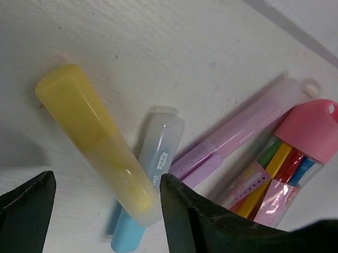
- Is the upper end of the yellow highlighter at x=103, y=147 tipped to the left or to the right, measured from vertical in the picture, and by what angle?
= 36° left
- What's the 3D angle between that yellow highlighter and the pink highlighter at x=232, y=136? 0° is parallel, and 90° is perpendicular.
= 83°
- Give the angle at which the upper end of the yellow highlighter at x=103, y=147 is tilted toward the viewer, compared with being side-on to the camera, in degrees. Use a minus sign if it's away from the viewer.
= 37
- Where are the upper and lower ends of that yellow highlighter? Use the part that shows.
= x=50, y=72 and x=156, y=221
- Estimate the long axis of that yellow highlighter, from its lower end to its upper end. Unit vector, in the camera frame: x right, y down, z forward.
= x=-0.35, y=-0.73, z=-0.59
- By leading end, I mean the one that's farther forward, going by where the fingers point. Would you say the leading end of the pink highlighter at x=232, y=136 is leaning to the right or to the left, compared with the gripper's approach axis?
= right
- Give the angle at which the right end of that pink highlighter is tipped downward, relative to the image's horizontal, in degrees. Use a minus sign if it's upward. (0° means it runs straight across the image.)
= -38
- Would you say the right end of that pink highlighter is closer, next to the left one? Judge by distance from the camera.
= nope
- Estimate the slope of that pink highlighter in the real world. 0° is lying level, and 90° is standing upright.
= 1°
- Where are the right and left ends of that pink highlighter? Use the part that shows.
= x=300, y=82 and x=176, y=181
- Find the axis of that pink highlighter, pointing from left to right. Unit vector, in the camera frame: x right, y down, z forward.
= x=0.77, y=-0.63, z=0.11
